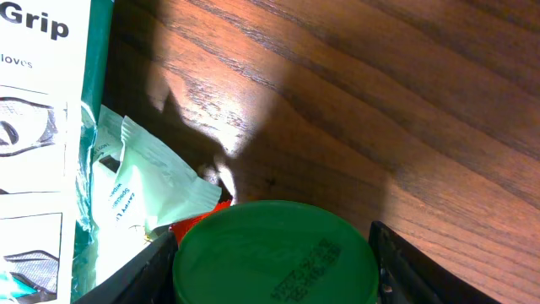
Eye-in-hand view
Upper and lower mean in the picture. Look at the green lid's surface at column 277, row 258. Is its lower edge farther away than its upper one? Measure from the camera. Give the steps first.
Normal (right, down, forward): (0.07, -0.80, -0.60)
Result: No
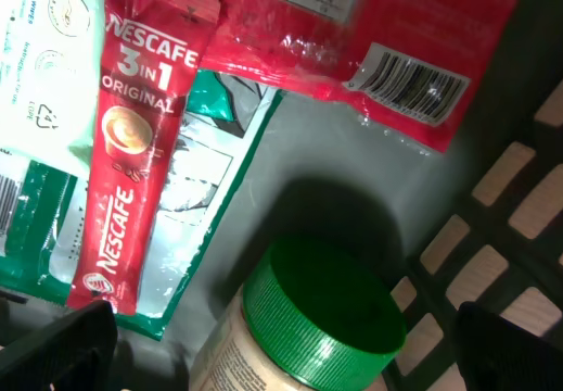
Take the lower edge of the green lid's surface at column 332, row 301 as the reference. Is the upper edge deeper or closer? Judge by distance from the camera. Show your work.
Normal (right, down, forward): (0.46, -0.75, -0.47)
Result: Deeper
